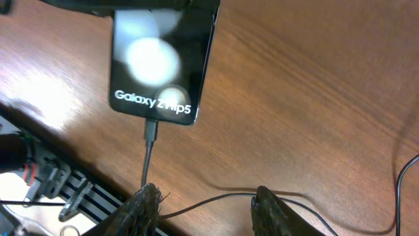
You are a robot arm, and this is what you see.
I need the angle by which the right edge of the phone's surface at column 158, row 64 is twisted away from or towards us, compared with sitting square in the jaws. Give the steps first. Normal (right, down, forward): (-0.03, 0.31, -0.95)
Line between the fingertips: (1.00, 0.01, 0.00)
Result: 2 degrees towards
